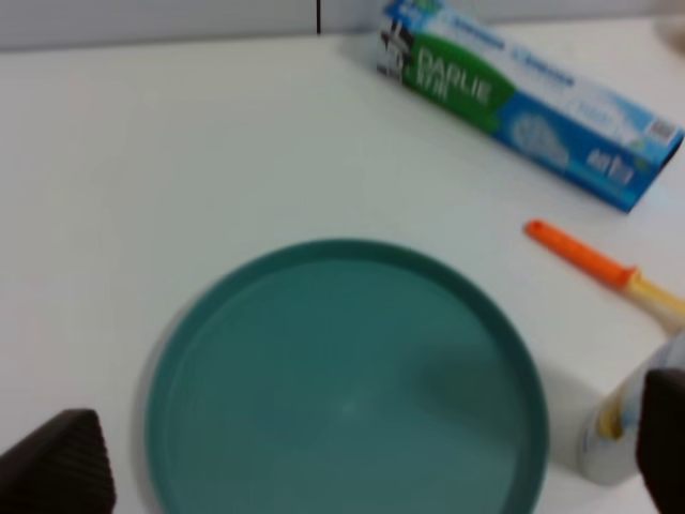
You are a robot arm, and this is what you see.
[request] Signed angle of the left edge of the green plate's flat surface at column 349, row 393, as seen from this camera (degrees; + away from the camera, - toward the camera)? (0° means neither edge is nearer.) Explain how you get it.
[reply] Normal (right, down, forward): (0.04, -0.58, -0.81)
Result: -3
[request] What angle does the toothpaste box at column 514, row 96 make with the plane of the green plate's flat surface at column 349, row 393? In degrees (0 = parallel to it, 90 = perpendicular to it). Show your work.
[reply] Ends: right column 659, row 174; left column 378, row 22
Axis, left to right (right, down, forward): (0.75, 0.55, -0.36)
Other normal: (0.04, -0.58, -0.81)
Result: 0 degrees
